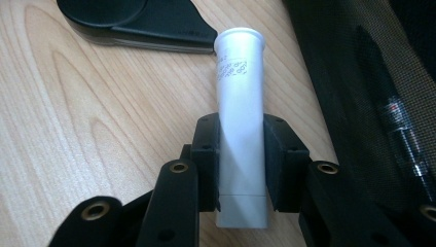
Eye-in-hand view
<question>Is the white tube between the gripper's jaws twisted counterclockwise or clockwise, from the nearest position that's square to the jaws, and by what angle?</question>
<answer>clockwise by 1°</answer>
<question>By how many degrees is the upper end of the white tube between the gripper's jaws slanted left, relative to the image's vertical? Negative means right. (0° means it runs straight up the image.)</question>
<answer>0</answer>
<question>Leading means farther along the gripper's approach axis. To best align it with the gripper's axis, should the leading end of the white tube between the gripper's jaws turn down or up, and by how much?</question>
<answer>turn it down by 62°</answer>
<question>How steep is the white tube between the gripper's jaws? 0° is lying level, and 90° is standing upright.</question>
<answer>11°</answer>
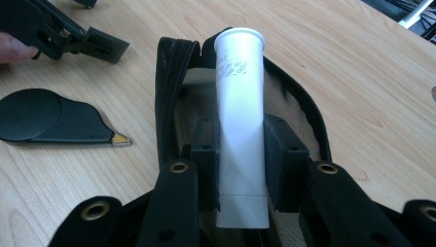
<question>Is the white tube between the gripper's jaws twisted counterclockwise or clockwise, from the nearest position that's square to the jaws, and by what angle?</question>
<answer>0°</answer>
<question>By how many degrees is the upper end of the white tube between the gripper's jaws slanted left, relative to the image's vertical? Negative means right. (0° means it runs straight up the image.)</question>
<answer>1</answer>
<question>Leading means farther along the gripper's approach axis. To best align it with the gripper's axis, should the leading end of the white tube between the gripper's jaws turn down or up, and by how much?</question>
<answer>turn it down by 56°</answer>
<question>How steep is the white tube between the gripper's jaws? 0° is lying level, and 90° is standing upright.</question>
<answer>13°</answer>
